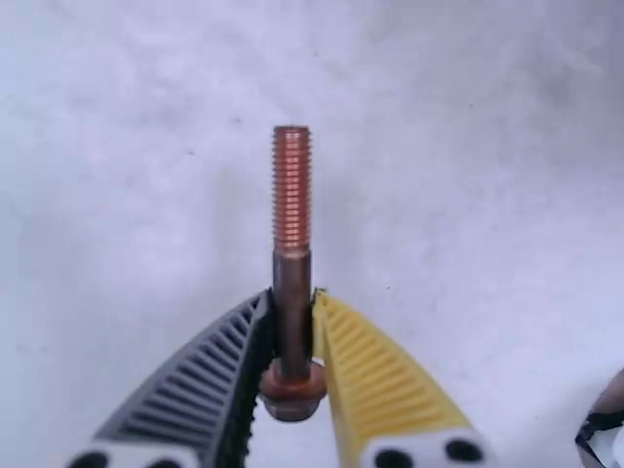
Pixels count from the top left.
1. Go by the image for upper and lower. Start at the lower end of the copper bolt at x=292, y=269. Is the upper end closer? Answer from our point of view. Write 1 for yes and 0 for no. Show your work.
Ends: upper x=291, y=126; lower x=292, y=420
Axis, lower to upper (right, down, forward): [0.01, -0.96, -0.28]
Result: 1
